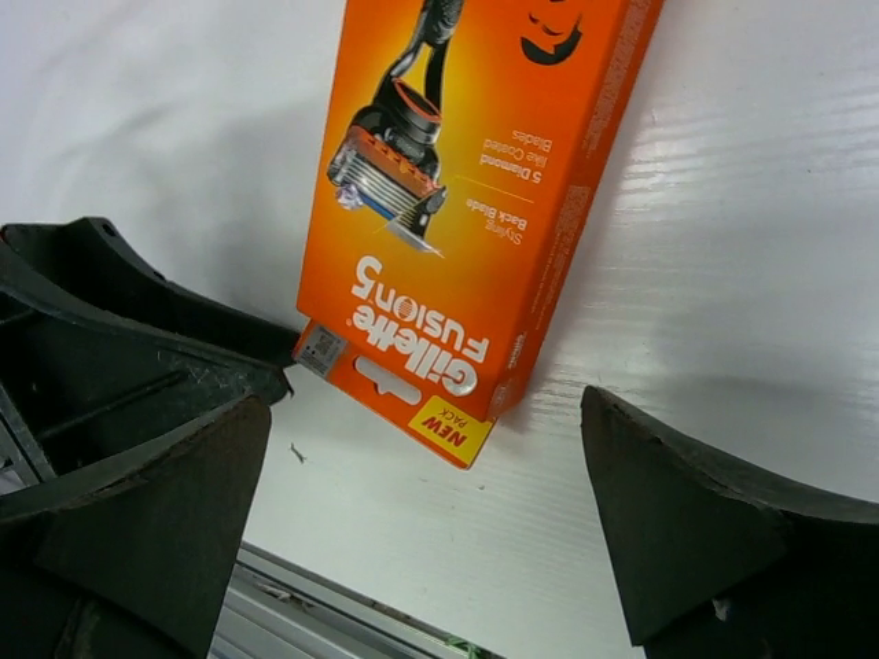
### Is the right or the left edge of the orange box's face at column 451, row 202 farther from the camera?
the left edge

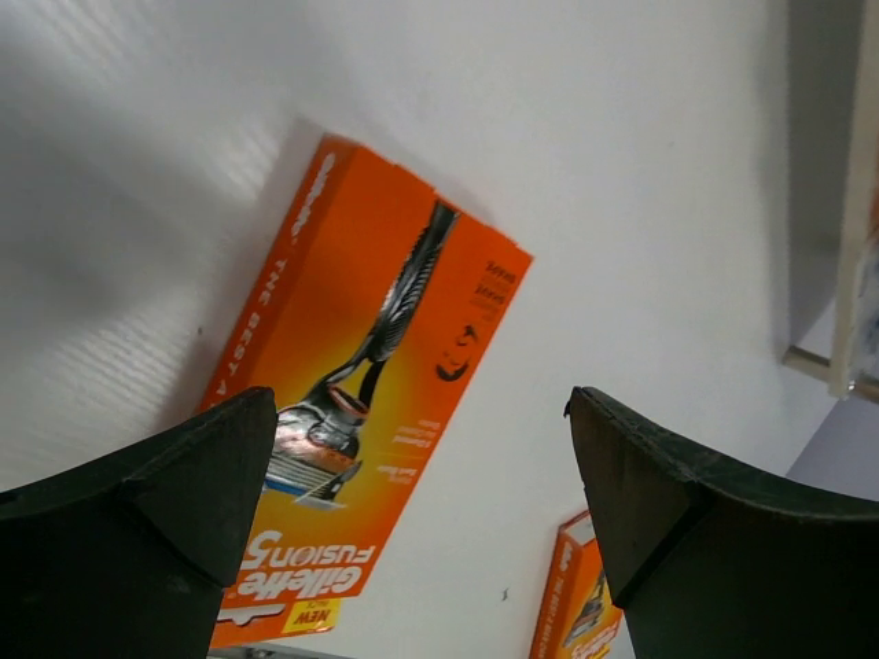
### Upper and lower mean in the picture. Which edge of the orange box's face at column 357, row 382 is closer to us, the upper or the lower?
the upper edge

